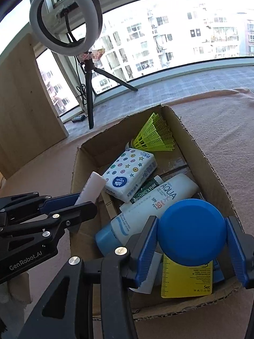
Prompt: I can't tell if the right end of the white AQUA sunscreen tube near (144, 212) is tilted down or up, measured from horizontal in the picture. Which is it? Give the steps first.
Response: Ends: right (190, 176); left (98, 247)
Result: up

